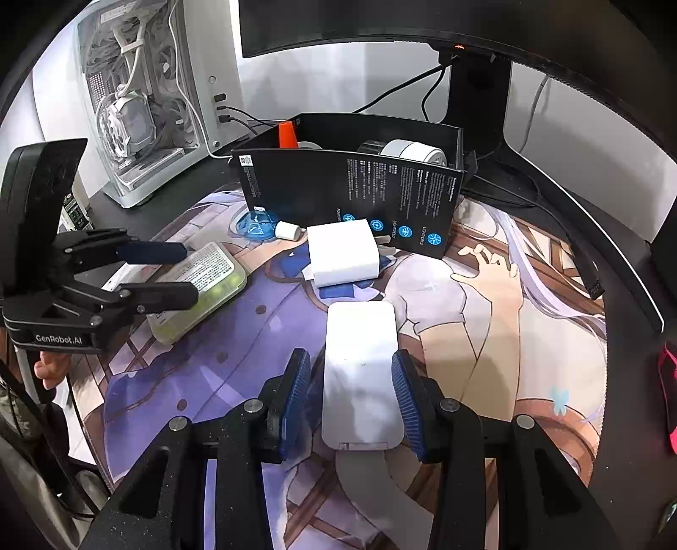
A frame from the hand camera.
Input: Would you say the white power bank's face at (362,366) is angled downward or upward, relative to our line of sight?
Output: Up
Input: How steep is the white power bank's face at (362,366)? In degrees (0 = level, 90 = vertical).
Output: 1°
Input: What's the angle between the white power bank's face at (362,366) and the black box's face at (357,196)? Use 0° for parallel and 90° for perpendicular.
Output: 89°
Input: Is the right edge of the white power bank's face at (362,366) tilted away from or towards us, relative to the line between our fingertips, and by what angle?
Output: Towards by 3°
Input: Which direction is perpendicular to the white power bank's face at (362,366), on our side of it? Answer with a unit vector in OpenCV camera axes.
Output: x=-0.09, y=-0.66, z=-0.75
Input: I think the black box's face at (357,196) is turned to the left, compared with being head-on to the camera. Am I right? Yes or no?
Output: Yes
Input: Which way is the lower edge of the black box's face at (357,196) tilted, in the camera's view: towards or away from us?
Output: Away
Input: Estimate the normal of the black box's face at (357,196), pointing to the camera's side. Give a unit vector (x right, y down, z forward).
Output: x=-0.38, y=0.70, z=-0.60
